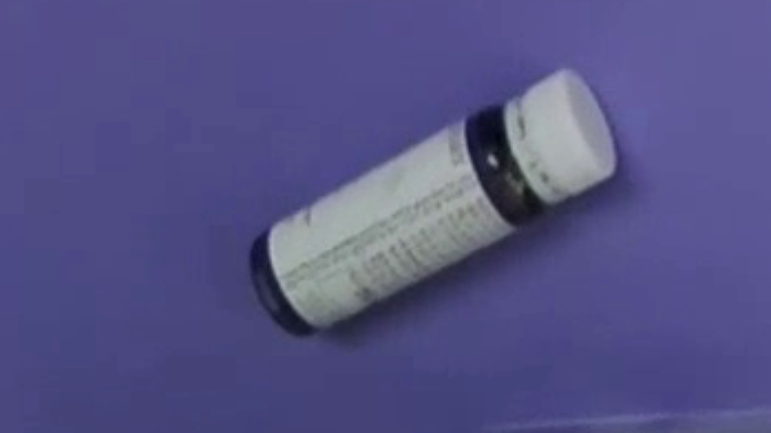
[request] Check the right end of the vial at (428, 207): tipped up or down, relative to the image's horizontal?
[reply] up
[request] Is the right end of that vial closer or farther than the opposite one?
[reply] closer
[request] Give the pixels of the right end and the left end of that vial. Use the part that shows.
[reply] (604, 115) and (259, 296)
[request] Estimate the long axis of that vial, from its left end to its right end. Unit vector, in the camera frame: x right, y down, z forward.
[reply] [0.83, -0.42, -0.36]
